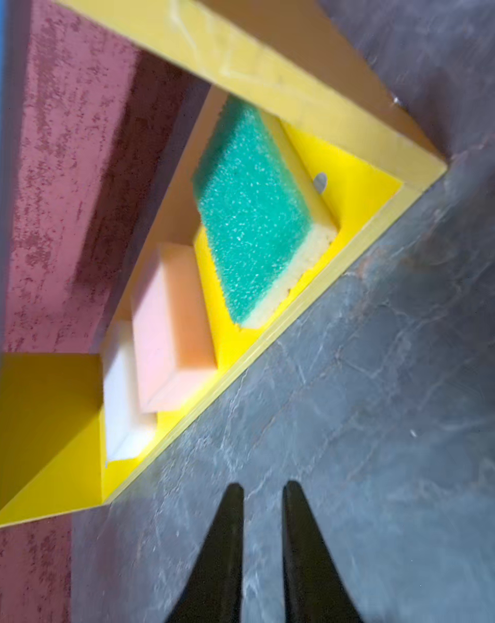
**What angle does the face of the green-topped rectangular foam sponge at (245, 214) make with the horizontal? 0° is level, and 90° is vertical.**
2 deg.

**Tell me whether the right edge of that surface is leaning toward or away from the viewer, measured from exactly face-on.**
Toward.

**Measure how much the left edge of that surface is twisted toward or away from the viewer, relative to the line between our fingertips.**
Away by 54 deg.

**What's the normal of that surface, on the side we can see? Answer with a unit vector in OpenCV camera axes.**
[-0.81, -0.07, -0.58]

